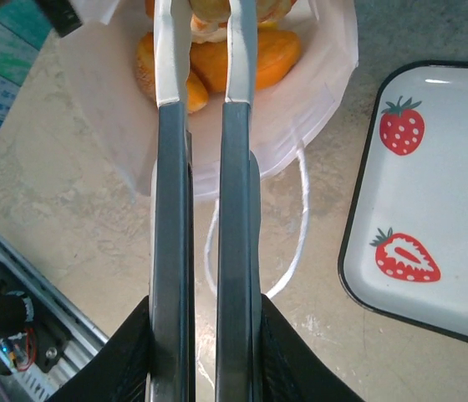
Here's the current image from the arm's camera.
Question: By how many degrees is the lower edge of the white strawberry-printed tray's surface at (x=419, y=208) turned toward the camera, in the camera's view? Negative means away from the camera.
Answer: 7

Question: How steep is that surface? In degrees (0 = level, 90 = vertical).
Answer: 1°

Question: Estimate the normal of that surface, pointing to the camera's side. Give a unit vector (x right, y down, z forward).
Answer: (-0.26, -0.14, -0.96)

